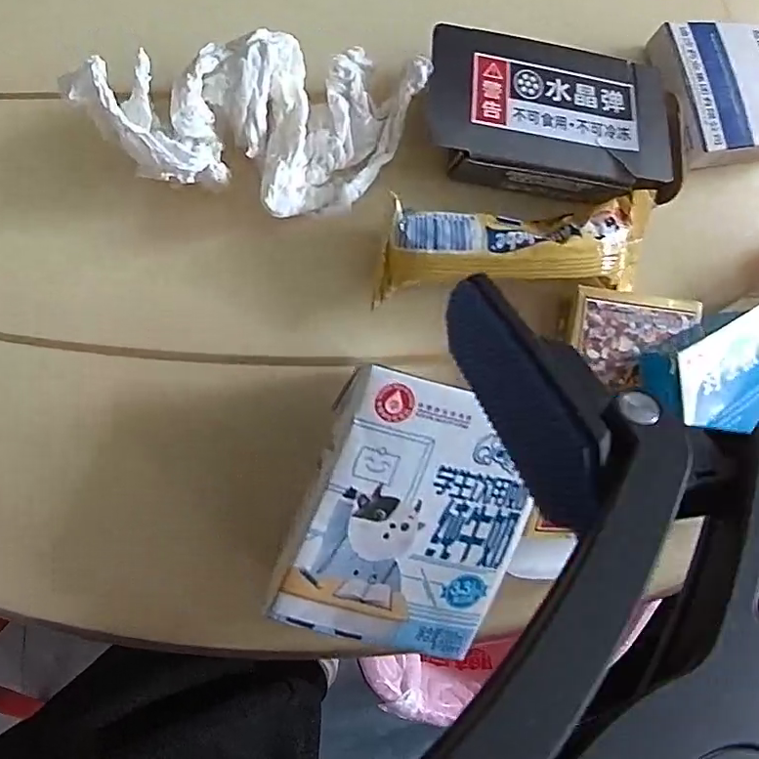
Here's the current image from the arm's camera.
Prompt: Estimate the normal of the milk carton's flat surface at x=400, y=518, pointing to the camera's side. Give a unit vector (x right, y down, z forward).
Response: (0.15, 0.02, -0.99)

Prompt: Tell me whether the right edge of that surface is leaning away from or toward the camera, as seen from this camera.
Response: Away

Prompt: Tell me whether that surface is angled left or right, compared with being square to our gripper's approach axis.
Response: Left

